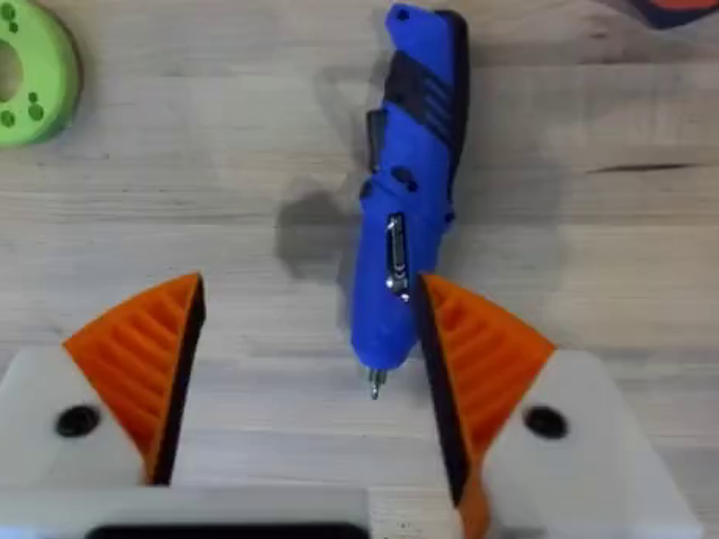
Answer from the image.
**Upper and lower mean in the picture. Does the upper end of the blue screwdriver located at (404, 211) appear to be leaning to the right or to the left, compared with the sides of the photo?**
to the right

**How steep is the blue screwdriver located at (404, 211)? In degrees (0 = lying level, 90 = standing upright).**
3°

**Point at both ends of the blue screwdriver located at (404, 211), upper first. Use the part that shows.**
(445, 8) and (366, 397)

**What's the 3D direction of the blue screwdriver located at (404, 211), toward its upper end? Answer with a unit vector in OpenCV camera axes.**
[0.18, -0.97, -0.18]

